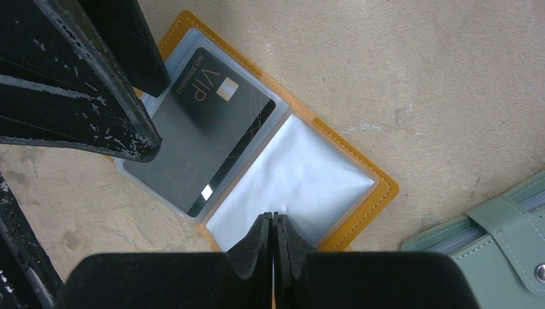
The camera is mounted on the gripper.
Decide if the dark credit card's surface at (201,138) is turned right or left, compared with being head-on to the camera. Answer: left
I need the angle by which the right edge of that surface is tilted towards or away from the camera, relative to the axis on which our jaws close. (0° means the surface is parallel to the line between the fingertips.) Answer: 5° towards
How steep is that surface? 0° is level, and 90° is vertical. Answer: 1°
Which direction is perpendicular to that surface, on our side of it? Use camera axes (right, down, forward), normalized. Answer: x=-0.10, y=0.11, z=-0.99
